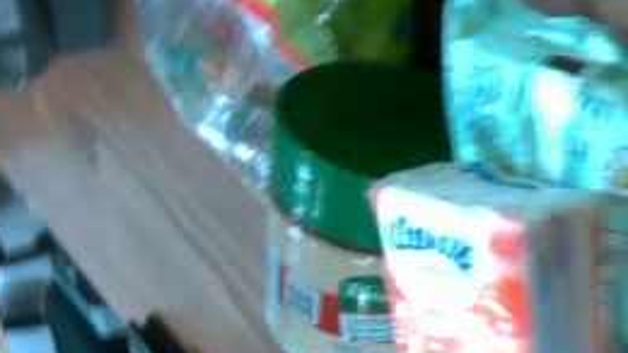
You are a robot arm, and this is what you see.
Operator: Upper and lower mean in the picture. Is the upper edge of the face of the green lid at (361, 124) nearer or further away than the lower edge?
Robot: Further away
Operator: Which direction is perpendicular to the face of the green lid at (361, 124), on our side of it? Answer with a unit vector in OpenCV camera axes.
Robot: [0.05, -0.76, -0.65]
